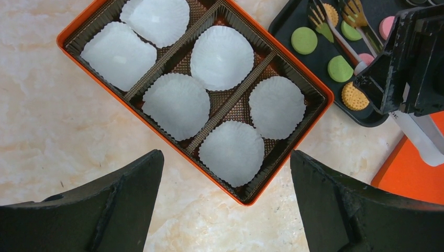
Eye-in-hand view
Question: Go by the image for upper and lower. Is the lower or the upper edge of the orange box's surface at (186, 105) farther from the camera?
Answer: Upper

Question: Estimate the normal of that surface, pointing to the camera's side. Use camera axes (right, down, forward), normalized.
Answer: (0.06, -0.09, -0.99)

